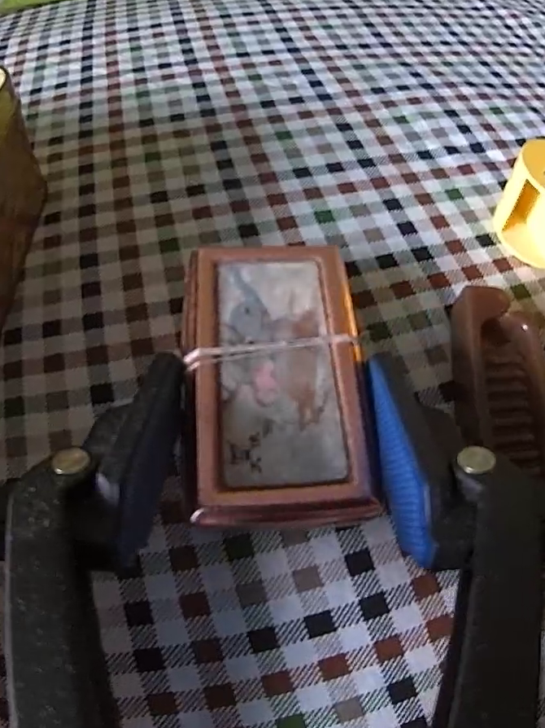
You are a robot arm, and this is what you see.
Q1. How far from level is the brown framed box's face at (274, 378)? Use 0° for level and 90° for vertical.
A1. 3°

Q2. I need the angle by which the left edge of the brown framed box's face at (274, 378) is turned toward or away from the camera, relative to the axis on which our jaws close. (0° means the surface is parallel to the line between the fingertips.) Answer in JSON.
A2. {"direction": "toward", "degrees": 4}

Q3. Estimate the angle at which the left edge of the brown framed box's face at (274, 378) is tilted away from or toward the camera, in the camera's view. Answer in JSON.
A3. {"direction": "toward", "degrees": 5}

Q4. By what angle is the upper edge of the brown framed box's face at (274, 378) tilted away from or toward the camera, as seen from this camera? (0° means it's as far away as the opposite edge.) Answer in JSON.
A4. {"direction": "away", "degrees": 22}

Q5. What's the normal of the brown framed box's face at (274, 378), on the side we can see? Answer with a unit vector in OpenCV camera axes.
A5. x=0.07, y=-0.41, z=-0.91

